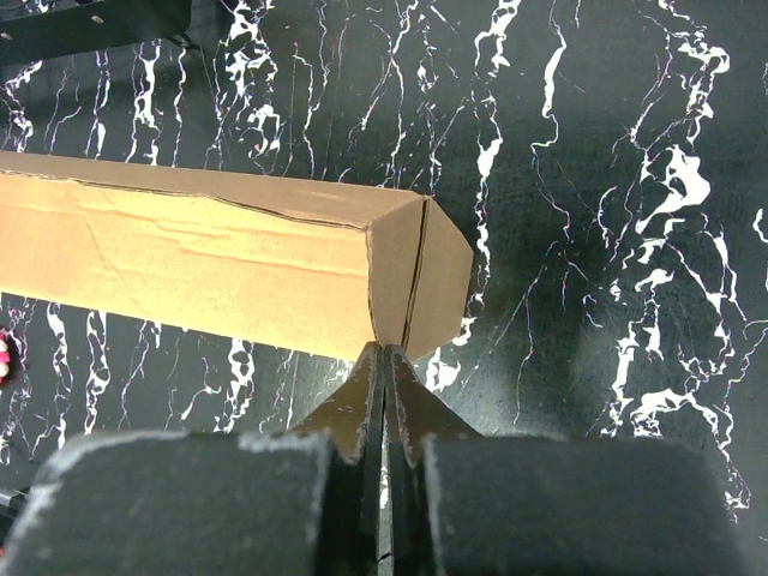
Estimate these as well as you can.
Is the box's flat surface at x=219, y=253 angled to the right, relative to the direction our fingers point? no
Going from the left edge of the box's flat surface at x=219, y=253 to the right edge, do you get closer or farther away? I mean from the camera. closer
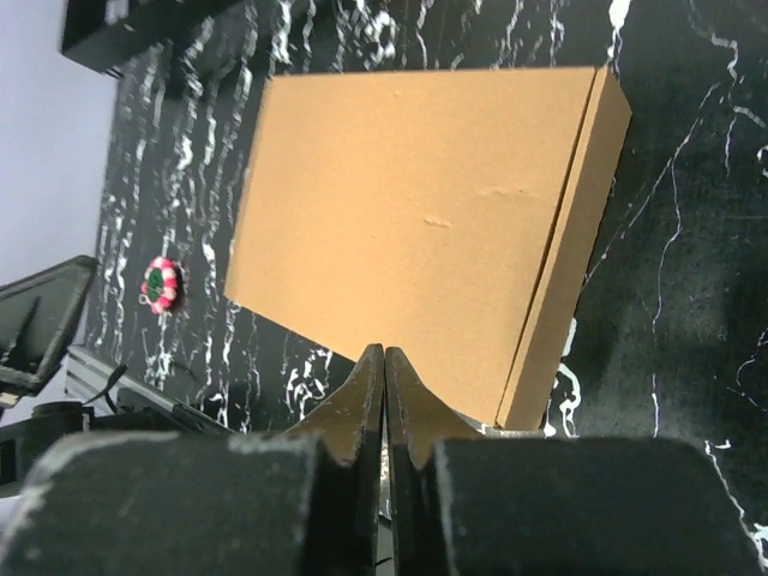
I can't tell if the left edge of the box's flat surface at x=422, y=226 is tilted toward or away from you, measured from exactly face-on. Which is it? away
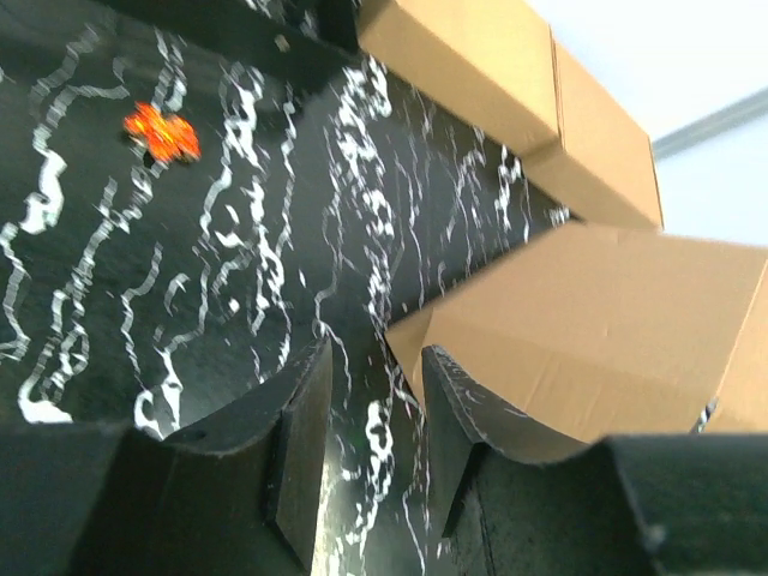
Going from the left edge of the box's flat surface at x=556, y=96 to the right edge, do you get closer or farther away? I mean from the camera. farther away
